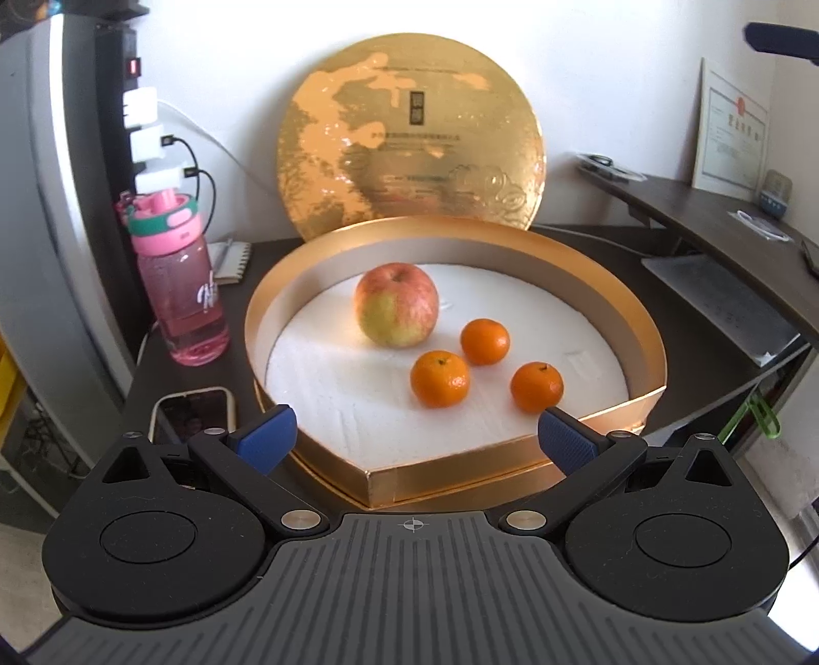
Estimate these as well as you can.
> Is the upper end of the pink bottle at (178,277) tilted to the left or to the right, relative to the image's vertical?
To the left
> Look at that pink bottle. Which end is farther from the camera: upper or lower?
The lower end
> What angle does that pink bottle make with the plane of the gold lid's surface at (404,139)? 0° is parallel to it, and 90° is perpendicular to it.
20°
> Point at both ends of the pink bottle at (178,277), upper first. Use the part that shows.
(160,189) and (205,363)
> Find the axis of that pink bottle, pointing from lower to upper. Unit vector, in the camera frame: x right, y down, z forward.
[0.06, -0.79, -0.61]
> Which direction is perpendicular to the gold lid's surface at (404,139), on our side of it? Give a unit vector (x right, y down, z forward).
[0.11, 0.31, -0.94]
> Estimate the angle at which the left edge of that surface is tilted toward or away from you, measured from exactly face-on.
Toward me by 6°
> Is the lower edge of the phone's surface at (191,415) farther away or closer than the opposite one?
Closer
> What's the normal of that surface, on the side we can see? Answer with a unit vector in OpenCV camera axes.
[0.05, -0.78, -0.63]
